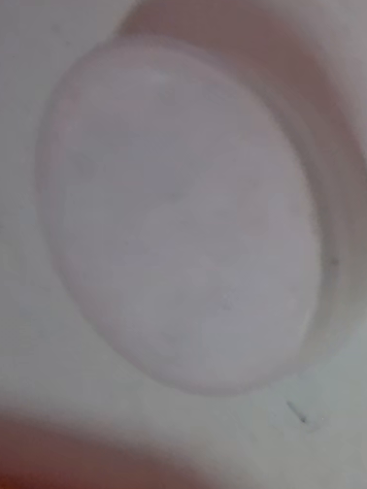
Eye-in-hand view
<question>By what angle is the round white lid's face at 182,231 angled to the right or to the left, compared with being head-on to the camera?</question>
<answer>To the left by 50 degrees.</answer>
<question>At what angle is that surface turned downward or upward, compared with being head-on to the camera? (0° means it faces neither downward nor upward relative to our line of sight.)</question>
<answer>Downward by 11 degrees.</answer>
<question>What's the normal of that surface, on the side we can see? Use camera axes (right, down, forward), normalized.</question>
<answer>(-0.76, 0.13, -0.63)</answer>
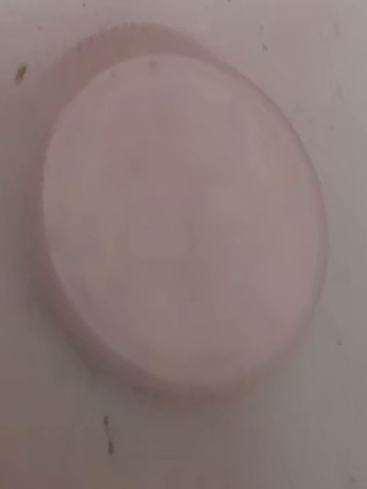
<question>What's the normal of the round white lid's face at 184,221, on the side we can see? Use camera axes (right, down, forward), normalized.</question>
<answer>(0.35, -0.18, -0.92)</answer>
